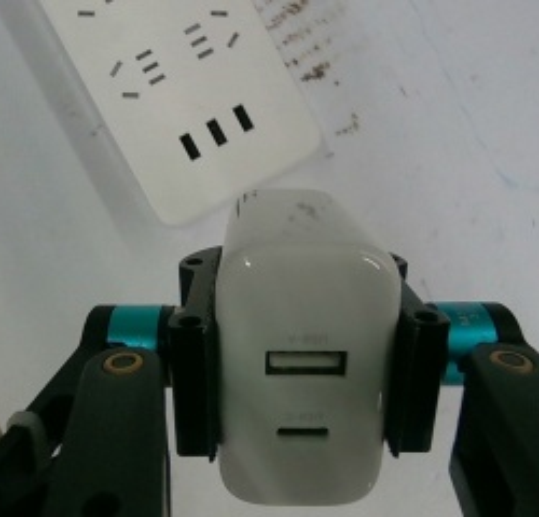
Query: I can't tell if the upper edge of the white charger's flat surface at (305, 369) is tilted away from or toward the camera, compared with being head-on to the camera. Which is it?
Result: toward
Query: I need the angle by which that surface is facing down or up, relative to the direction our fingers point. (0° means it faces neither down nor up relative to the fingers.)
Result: up by 1 degree
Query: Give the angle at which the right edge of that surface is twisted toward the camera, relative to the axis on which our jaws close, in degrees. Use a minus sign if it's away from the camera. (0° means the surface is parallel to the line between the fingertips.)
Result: 0
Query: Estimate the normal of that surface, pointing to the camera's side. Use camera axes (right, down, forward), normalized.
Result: x=0.06, y=0.29, z=-0.95
